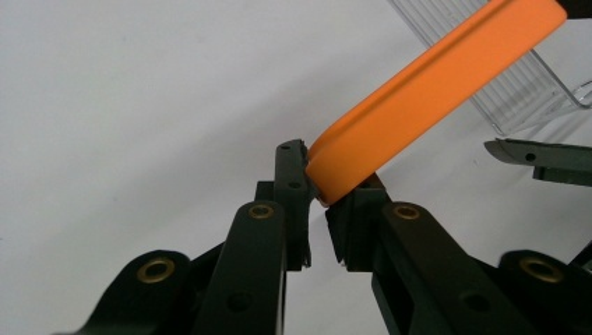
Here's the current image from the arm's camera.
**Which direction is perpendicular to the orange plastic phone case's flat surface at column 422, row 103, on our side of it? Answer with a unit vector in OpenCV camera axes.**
x=-0.10, y=0.14, z=-0.98

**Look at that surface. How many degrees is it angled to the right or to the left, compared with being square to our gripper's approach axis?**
Left by 6 degrees

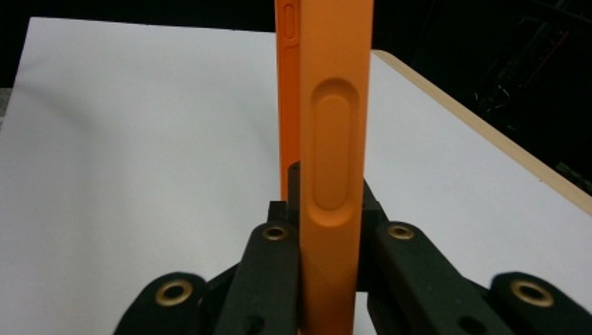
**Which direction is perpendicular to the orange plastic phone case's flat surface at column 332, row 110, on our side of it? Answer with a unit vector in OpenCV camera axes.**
x=0.01, y=0.30, z=-0.95

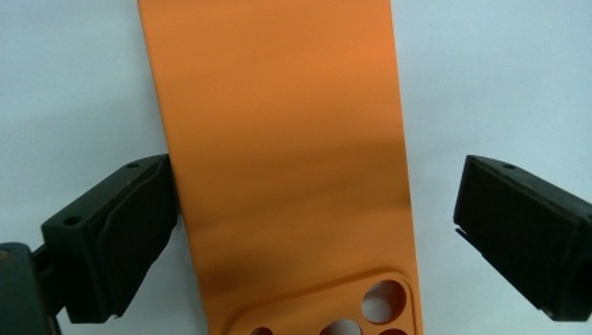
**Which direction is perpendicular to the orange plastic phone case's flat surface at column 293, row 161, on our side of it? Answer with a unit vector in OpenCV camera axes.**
x=0.22, y=0.11, z=-0.97

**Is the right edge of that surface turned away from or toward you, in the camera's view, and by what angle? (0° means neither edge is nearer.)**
Away by 12 degrees

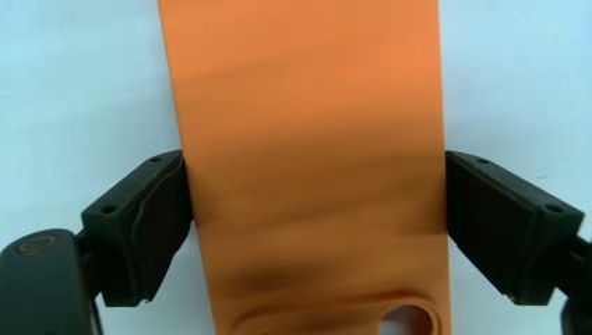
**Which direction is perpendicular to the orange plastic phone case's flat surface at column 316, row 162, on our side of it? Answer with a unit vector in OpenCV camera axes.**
x=0.01, y=0.17, z=-0.98

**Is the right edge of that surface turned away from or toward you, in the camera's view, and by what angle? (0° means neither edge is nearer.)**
Away by 4 degrees

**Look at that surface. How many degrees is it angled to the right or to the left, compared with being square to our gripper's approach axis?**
Right by 1 degree

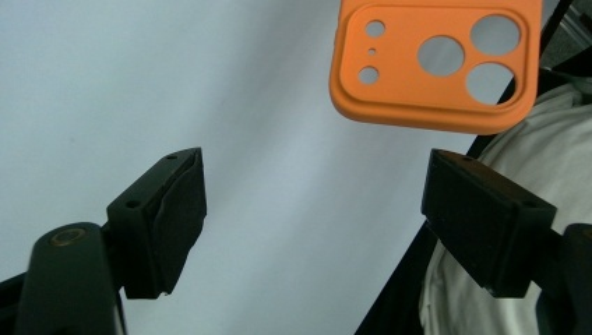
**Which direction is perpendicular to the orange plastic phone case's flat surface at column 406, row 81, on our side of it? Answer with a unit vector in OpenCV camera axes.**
x=-0.17, y=-0.14, z=-0.97

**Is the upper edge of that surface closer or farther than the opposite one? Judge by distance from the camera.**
Farther

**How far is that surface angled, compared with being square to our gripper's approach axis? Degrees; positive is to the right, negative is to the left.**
-11

